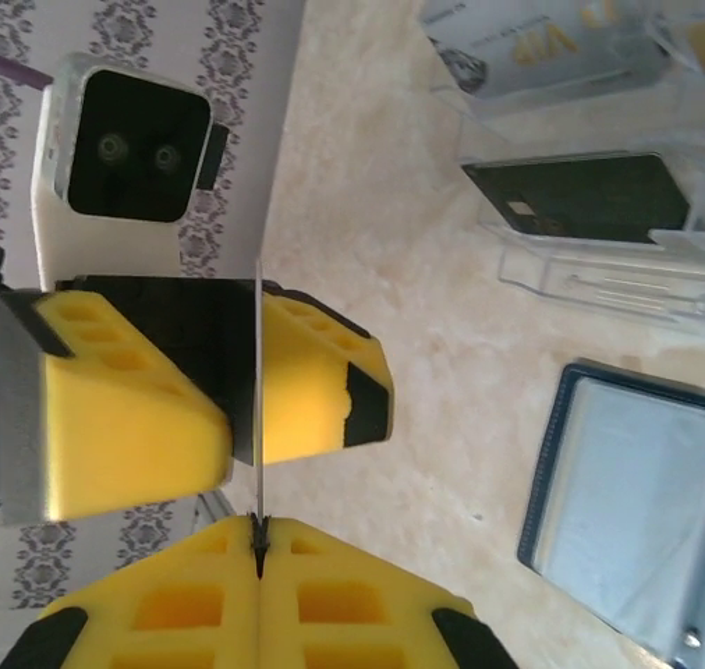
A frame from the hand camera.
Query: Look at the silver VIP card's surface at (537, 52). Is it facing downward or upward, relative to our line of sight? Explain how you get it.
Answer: Normal (right, down, forward): (-0.67, 0.71, -0.19)
Result: down
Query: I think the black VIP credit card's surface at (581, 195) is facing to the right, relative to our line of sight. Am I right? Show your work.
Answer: Normal (right, down, forward): (-0.63, 0.77, -0.13)
Result: no
